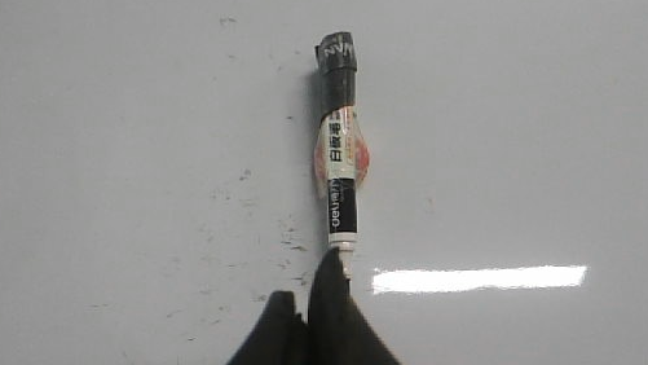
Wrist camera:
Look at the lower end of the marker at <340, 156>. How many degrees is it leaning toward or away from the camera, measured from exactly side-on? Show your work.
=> Ends: lower <343, 277>; upper <337, 32>
Axis, upper to lower (right, down, forward): x=0.02, y=0.97, z=-0.23
Result: 16° toward the camera.
